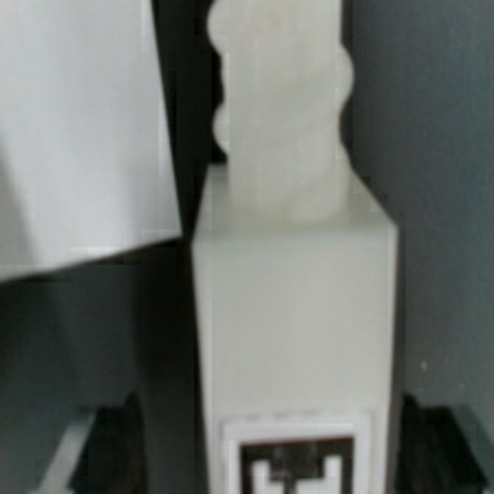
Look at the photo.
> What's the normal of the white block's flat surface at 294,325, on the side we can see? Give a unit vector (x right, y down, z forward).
[0.01, 0.33, -0.94]
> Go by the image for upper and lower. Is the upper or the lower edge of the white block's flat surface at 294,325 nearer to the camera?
The upper edge
